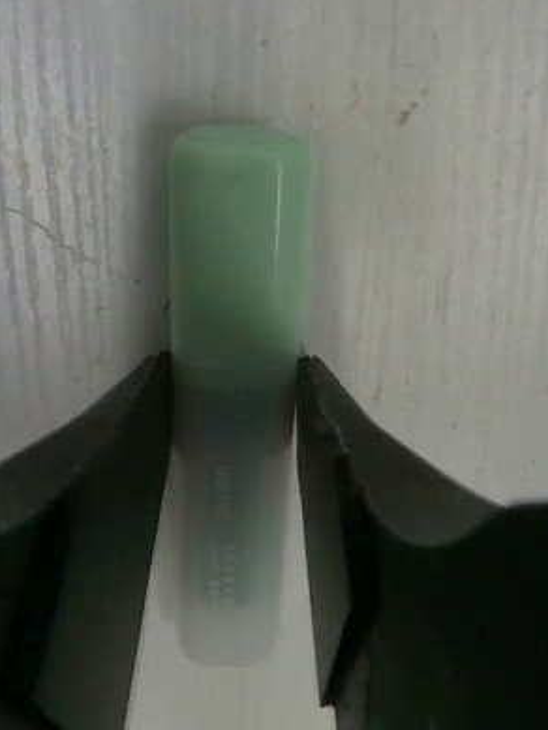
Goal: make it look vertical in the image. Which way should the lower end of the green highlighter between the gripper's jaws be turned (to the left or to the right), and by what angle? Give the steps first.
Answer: Ends: lower (x=227, y=665); upper (x=242, y=126)
Result: turn it 2 deg to the right
